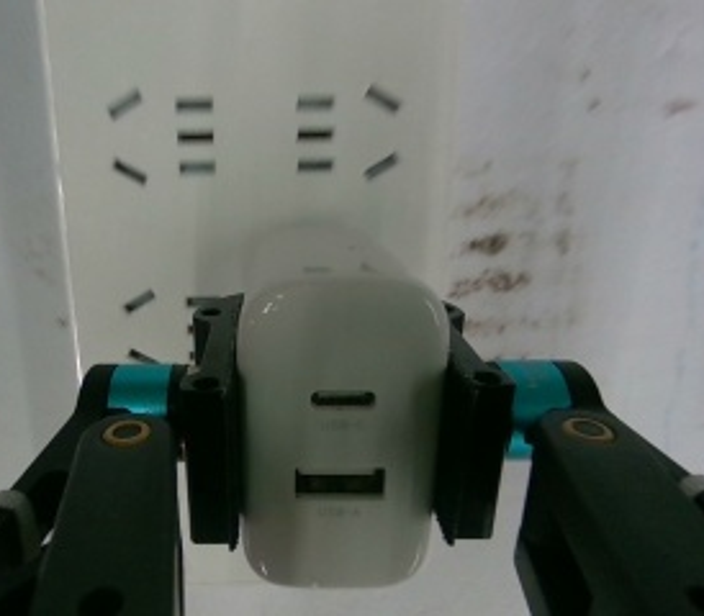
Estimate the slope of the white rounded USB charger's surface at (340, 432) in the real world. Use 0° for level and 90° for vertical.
3 degrees.
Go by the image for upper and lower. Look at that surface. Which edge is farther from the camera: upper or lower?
Lower.
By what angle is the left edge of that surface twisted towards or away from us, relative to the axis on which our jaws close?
0 degrees.
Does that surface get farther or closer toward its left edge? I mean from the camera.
Closer.
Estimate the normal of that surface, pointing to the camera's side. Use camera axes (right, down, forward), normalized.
x=0.16, y=0.28, z=-0.95
